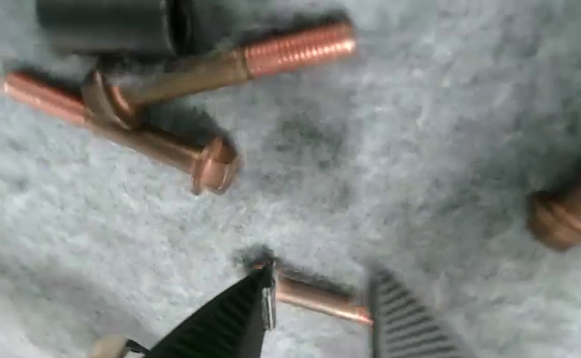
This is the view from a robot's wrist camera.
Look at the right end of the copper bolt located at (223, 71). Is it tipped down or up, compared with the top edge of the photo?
up
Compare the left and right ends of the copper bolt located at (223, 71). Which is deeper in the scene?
left
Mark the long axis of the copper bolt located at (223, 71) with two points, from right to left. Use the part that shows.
(353, 31) and (89, 111)
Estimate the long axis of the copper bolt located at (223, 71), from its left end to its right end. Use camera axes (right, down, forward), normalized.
(0.94, -0.20, -0.26)
